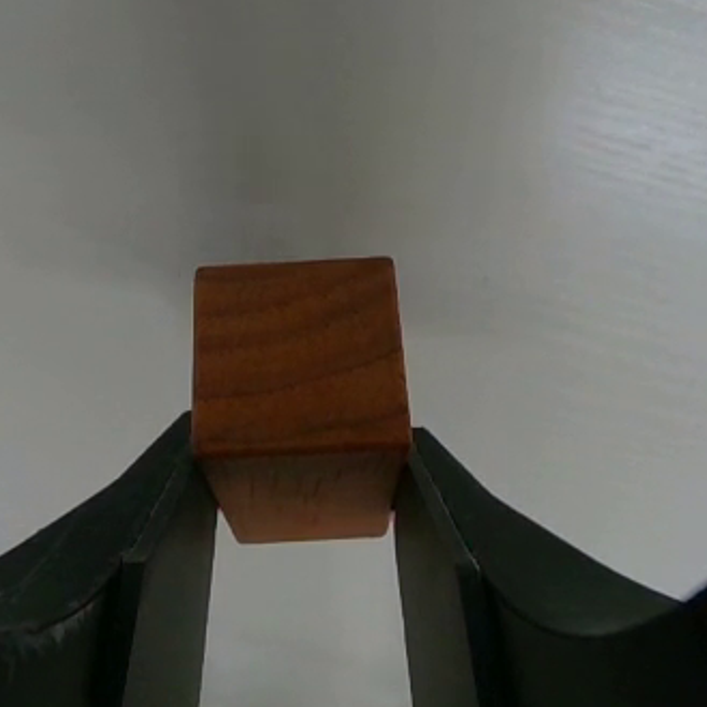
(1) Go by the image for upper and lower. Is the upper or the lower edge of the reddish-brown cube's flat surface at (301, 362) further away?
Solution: upper
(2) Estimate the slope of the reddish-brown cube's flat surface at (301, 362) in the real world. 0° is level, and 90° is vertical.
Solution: 69°
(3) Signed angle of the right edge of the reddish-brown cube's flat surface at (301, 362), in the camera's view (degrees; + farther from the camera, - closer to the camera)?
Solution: -4
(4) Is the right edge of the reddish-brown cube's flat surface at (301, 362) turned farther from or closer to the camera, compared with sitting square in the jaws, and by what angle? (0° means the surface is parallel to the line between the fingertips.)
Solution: closer by 3°
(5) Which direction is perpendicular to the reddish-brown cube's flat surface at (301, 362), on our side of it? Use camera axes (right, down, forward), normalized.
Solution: (-0.01, -0.38, -0.93)
